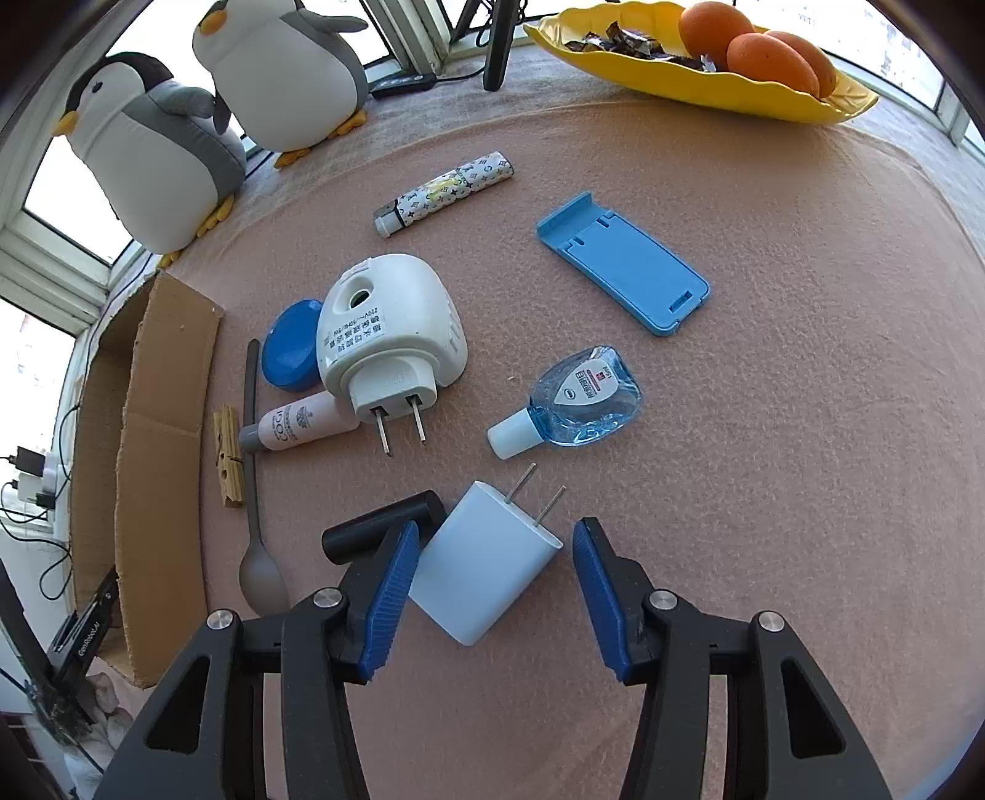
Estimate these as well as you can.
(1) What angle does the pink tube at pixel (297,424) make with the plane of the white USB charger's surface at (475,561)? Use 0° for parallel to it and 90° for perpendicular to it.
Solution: 4 degrees.
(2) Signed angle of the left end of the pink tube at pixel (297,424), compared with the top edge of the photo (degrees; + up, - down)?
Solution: -19
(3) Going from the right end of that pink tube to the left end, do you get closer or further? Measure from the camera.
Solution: Further.
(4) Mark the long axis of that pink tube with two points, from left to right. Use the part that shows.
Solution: (240,444) and (355,404)
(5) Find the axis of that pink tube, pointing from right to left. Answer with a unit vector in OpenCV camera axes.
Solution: (-0.94, 0.24, 0.24)
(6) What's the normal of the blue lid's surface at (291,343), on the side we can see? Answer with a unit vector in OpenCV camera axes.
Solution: (-0.23, -0.28, -0.93)
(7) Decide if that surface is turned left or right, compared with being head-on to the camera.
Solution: Left.
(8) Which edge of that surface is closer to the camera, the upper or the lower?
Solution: Lower.
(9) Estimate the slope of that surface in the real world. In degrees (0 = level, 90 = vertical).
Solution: 2 degrees.
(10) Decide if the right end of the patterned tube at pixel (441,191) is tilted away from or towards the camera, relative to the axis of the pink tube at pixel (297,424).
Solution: Away.
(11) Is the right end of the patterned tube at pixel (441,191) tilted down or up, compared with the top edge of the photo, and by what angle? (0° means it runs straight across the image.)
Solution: Up by 27 degrees.
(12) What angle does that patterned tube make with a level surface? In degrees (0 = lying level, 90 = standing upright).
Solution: 1 degree.
